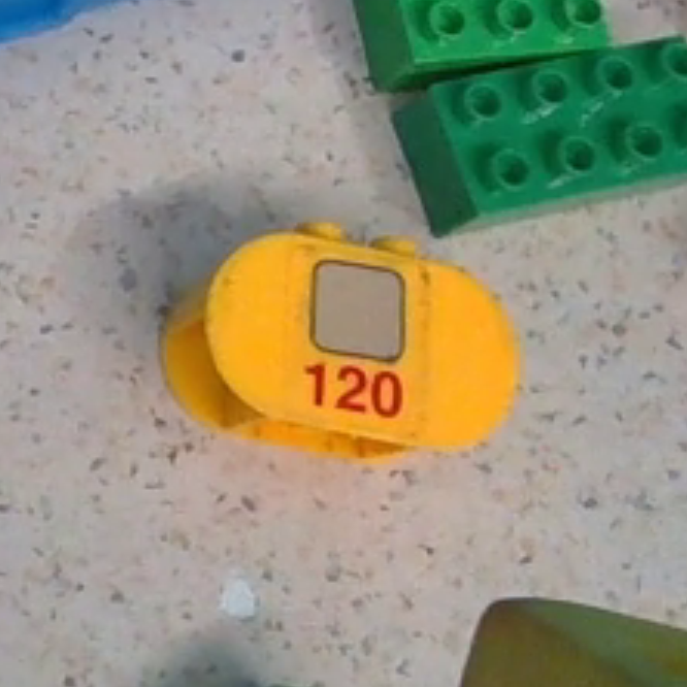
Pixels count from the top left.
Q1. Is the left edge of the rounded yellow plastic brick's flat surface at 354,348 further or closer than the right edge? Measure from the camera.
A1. Closer

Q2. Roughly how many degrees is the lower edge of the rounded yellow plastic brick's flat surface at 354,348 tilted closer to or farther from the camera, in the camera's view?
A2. 11 degrees closer to the camera

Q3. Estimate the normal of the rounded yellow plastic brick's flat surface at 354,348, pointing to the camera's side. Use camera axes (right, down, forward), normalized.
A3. [0.41, -0.17, -0.90]

